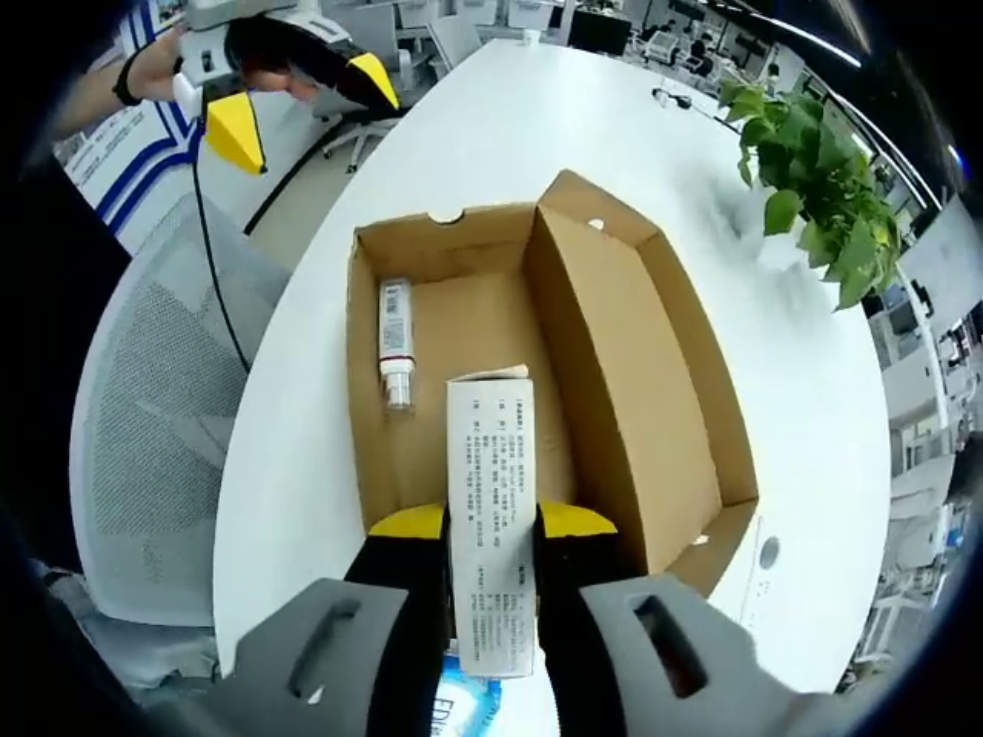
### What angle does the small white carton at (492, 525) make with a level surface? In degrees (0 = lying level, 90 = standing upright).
8 degrees

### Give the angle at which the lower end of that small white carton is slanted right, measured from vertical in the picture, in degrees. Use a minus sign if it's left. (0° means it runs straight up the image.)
1

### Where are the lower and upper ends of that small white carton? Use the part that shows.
(494, 679) and (491, 366)

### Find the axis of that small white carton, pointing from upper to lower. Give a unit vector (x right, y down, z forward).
[0.01, 0.97, -0.23]

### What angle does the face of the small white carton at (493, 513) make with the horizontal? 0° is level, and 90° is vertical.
8 degrees

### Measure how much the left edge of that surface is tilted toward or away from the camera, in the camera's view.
3 degrees toward

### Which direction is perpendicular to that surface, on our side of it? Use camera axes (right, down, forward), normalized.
[0.04, -0.23, -0.97]

